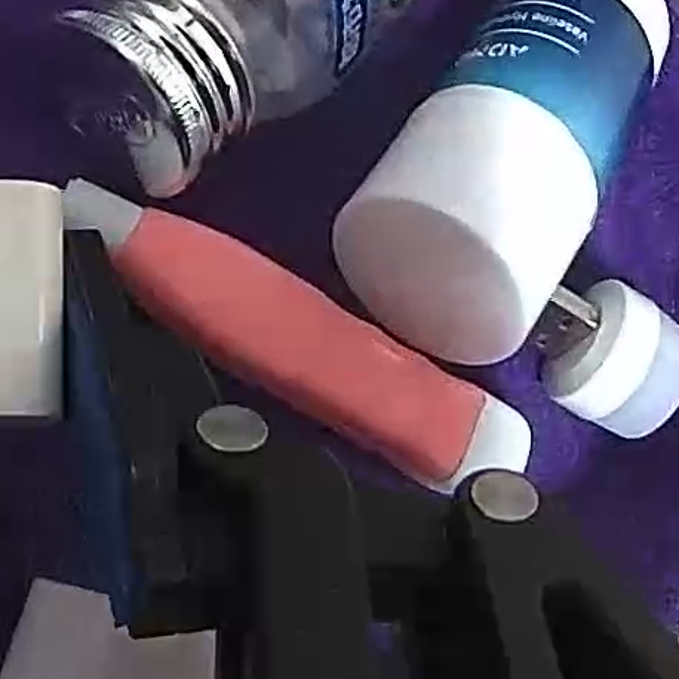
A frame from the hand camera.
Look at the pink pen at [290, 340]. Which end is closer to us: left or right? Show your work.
Ends: left [63, 193]; right [516, 479]
Axis, right to left (right, down, forward): x=-0.79, y=-0.51, z=-0.33
Result: left
